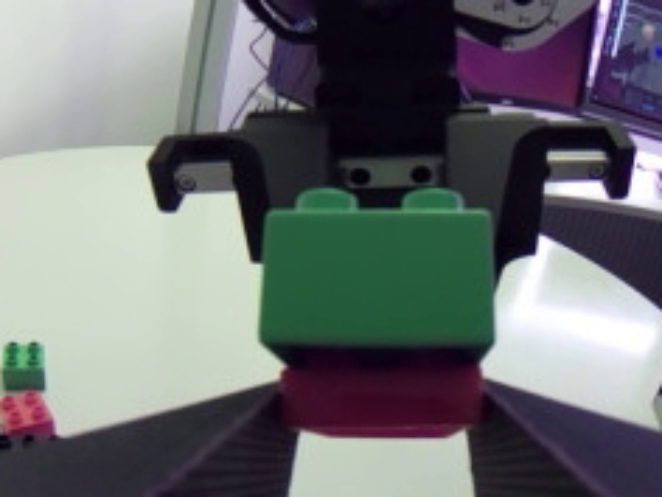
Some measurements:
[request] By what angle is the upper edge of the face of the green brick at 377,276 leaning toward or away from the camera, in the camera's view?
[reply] 9 degrees away
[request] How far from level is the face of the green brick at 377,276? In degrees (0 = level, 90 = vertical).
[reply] 57 degrees
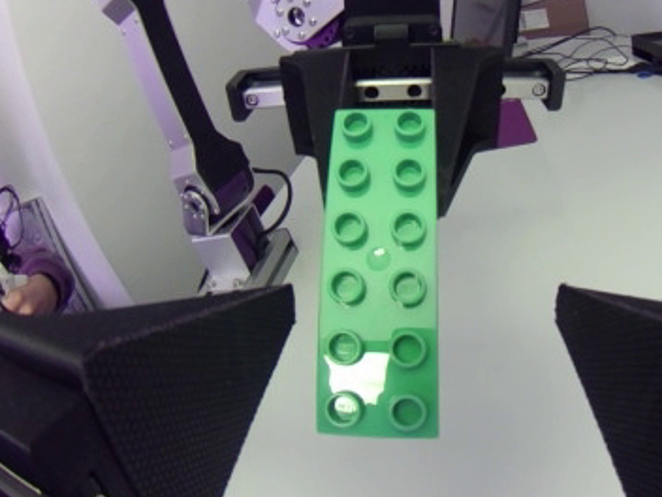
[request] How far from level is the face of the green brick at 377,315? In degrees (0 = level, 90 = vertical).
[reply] 39 degrees
